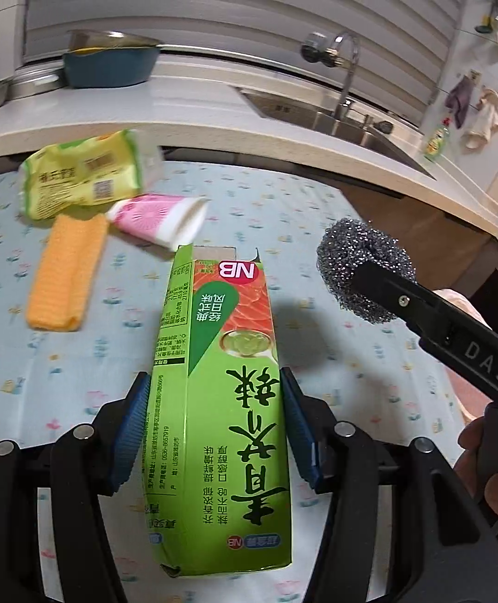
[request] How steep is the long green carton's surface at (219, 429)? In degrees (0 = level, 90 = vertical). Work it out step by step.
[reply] Normal (right, down, forward): x=0.06, y=-0.63, z=-0.77
Up: x=0.24, y=-0.61, z=-0.75
Result: 10 degrees.
